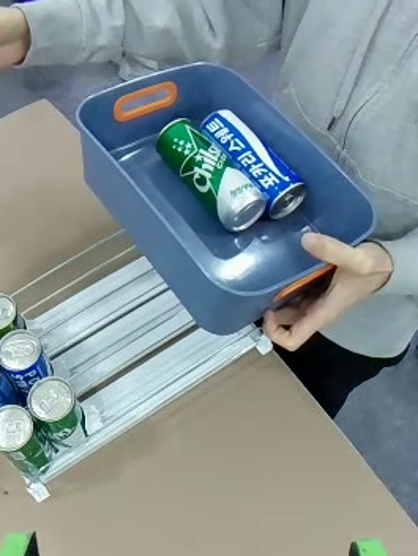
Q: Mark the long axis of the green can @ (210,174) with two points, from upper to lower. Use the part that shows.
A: (165,127) and (255,222)
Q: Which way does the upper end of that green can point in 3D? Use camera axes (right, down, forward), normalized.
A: [-0.60, -0.73, 0.33]
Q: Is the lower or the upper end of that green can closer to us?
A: lower
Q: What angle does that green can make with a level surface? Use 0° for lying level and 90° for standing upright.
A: 4 deg
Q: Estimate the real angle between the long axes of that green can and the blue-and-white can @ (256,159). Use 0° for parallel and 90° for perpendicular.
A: 0 deg
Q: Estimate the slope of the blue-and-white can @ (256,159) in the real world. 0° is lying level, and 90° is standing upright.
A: 4 deg
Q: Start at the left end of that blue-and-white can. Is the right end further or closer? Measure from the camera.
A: closer
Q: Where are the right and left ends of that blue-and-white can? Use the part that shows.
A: (300,204) and (210,114)
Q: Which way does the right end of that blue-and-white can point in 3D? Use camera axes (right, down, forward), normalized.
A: [0.61, 0.73, -0.32]
